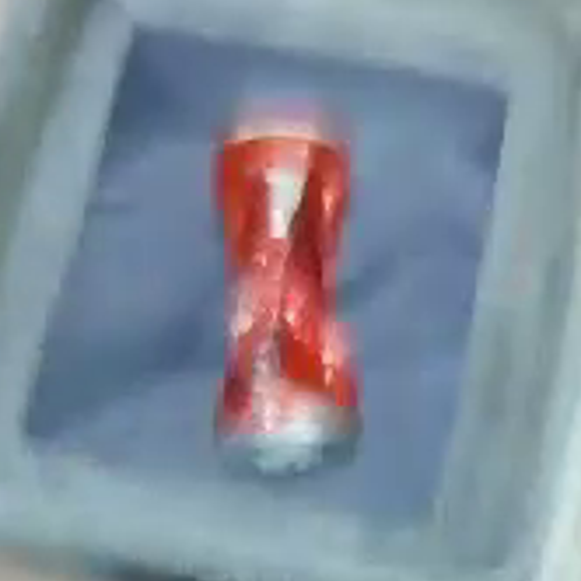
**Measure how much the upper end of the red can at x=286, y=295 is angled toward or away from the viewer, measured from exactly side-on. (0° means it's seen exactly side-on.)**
away by 19°

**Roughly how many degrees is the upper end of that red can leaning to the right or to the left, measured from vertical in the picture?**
left by 2°

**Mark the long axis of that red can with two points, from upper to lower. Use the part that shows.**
x=278, y=120 and x=293, y=470

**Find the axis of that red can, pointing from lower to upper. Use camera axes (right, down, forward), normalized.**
x=-0.04, y=-0.95, z=0.32

